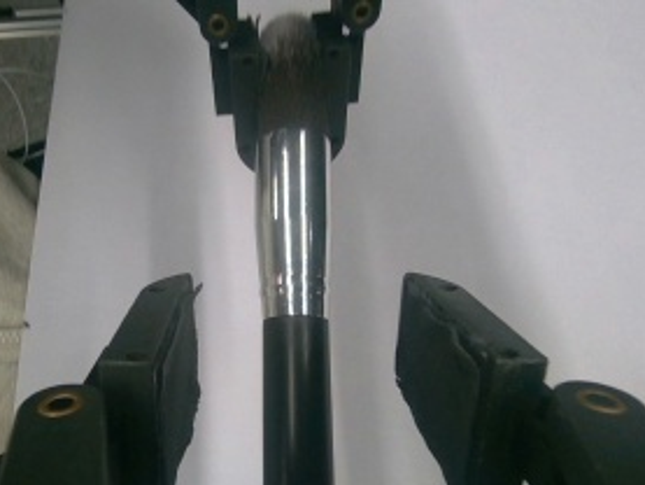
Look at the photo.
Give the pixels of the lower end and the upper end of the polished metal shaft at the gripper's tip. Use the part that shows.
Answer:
(294, 316) and (289, 129)
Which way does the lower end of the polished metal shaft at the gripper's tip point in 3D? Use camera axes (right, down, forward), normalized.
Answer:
(0.04, 0.95, -0.31)
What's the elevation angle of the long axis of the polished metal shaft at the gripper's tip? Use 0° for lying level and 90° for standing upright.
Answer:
9 deg
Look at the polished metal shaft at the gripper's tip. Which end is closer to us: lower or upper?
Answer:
the lower end
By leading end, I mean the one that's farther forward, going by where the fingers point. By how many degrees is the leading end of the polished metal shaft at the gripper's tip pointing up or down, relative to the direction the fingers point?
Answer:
58 deg up
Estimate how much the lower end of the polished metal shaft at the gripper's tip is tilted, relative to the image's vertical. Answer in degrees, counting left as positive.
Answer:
-1
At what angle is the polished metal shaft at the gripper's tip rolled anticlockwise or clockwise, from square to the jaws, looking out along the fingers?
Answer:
1 deg anticlockwise
